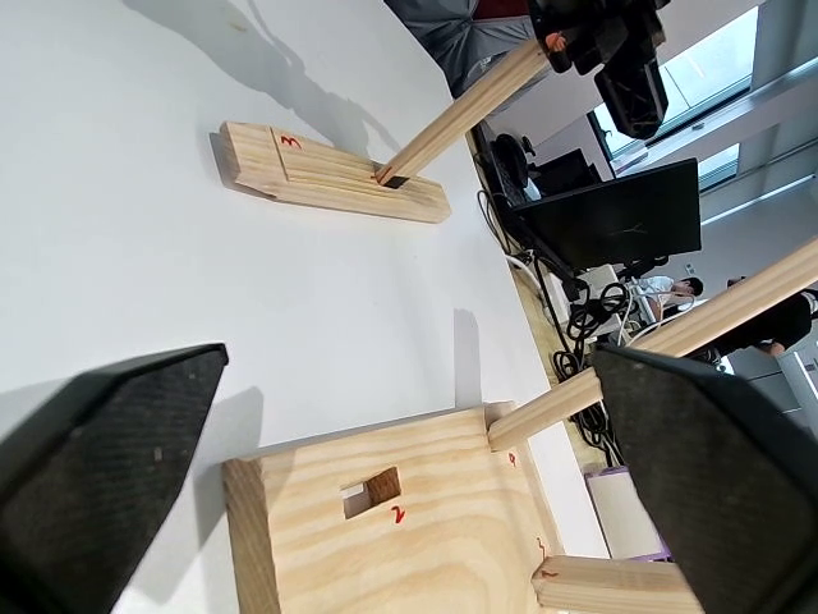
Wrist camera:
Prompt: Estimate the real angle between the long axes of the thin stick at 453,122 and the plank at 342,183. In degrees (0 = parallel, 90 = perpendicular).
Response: 89 deg.

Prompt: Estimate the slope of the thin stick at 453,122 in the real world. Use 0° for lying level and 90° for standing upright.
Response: 87 deg.

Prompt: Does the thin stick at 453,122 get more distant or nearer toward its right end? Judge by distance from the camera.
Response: Nearer.

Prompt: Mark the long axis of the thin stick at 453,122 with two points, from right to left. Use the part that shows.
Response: 541,48 and 380,185

